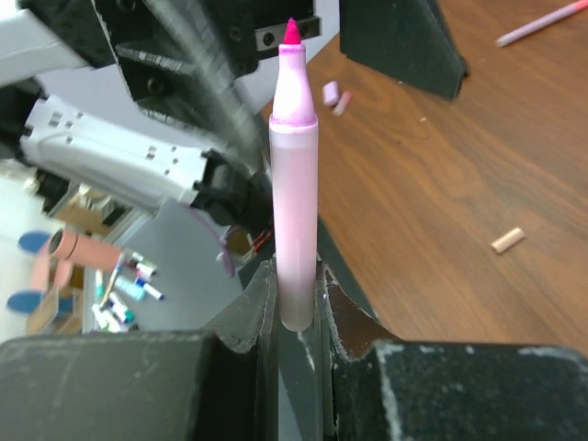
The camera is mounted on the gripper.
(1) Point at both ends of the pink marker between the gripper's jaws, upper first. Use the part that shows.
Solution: (291,18) and (298,331)
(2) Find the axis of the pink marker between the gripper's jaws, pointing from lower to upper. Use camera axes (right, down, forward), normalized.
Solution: [-0.02, -0.90, -0.44]
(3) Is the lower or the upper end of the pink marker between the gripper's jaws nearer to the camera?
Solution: The upper end
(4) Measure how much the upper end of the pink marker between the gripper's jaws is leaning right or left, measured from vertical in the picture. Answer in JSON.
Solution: {"direction": "left", "degrees": 1}
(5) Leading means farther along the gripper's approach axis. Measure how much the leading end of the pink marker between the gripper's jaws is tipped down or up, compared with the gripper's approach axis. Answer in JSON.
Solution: {"direction": "up", "degrees": 67}
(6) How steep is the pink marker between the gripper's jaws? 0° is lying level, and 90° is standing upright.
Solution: 42 degrees
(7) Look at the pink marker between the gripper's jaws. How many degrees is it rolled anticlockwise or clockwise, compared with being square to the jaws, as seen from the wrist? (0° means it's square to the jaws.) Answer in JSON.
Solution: {"direction": "anticlockwise", "degrees": 1}
